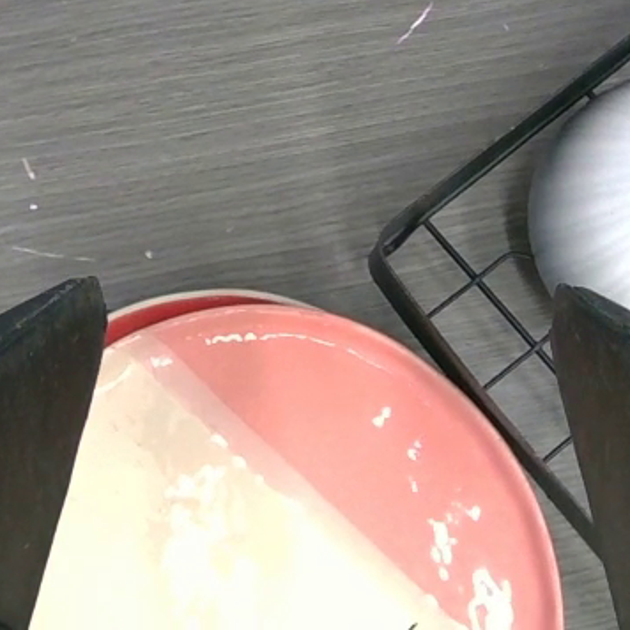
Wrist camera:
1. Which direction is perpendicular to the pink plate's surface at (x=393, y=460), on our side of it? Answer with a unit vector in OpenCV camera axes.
x=-0.13, y=-0.02, z=-0.99
